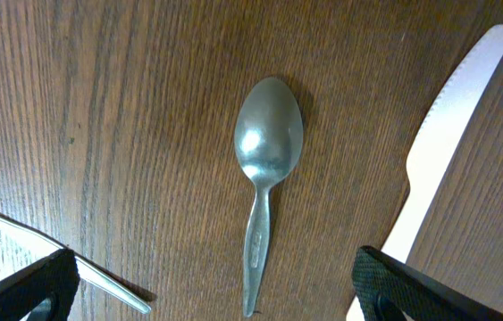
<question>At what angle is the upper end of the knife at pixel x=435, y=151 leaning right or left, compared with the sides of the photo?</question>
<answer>right by 23 degrees</answer>
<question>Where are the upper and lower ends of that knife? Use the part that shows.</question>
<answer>x=490, y=25 and x=391, y=257</answer>
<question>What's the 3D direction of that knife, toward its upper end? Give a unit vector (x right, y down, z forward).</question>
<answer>[0.21, -0.94, -0.27]</answer>
